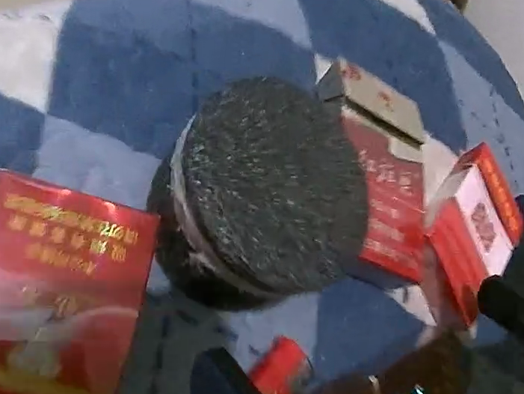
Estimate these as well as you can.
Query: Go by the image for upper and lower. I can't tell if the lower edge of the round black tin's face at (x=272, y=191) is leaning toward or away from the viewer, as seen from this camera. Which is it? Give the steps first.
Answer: Normal (right, down, forward): [0.49, -0.30, -0.82]
Result: Toward.
